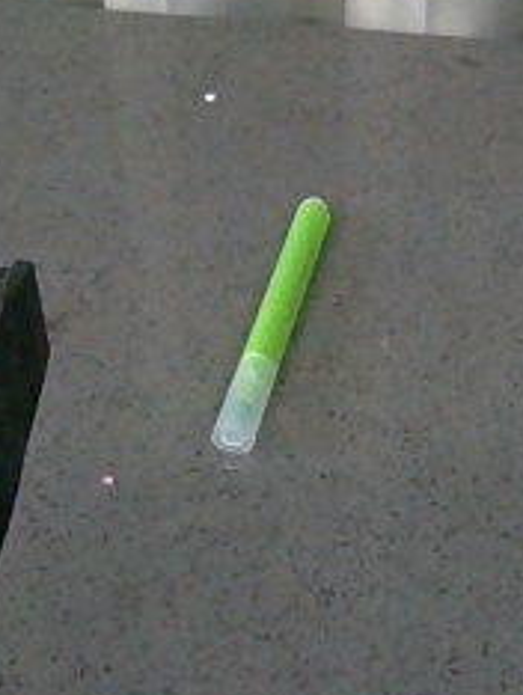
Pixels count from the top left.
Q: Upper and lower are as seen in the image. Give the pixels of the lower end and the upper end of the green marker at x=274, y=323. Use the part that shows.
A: x=228, y=452 and x=319, y=199
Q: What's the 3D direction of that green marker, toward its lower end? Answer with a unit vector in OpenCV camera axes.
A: x=-0.26, y=0.72, z=-0.64
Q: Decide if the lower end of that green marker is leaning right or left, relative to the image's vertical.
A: left
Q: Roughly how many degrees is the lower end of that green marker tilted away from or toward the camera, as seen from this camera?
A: 42 degrees toward
